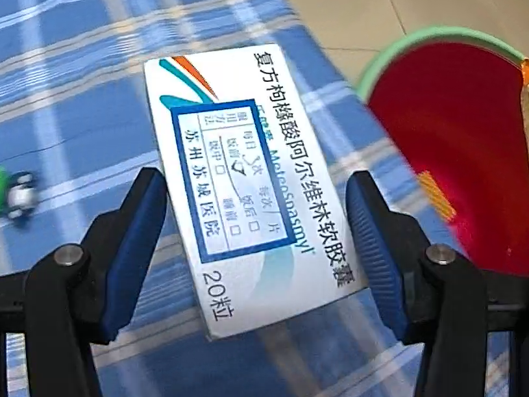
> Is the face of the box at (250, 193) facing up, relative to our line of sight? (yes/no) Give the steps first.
Normal (right, down, forward): x=0.24, y=-0.25, z=-0.94
Result: Yes
